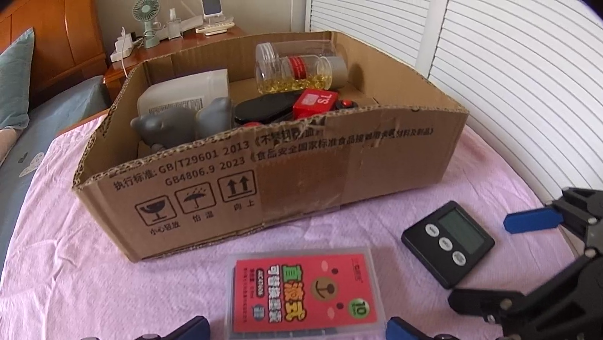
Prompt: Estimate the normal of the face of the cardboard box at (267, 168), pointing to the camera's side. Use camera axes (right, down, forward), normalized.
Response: (0.33, 0.61, -0.72)

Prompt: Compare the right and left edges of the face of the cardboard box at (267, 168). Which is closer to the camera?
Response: The left edge

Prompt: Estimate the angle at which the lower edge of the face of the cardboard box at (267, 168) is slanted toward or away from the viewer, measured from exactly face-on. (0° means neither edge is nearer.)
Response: Away from the viewer by 38 degrees

